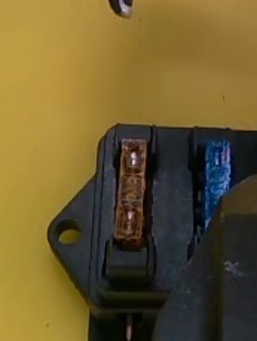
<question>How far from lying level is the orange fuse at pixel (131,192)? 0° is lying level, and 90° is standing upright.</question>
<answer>0°</answer>
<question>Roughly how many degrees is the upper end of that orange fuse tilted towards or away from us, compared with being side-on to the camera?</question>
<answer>22° away</answer>
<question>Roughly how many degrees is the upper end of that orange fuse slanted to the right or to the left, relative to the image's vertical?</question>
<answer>5° right</answer>
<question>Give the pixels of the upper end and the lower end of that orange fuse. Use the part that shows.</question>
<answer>(136,139) and (126,247)</answer>
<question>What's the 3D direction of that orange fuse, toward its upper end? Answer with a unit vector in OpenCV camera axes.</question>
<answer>x=0.08, y=-0.91, z=0.40</answer>
